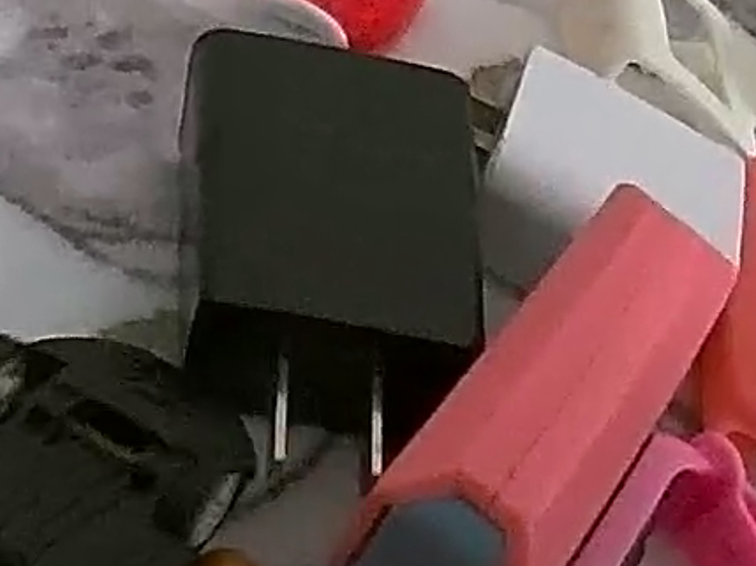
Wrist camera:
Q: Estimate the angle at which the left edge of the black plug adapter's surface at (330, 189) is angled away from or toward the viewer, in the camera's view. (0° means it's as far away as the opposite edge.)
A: toward by 16°
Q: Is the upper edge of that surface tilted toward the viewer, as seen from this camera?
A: no
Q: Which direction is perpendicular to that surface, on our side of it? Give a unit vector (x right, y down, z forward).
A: [0.26, -0.55, -0.80]
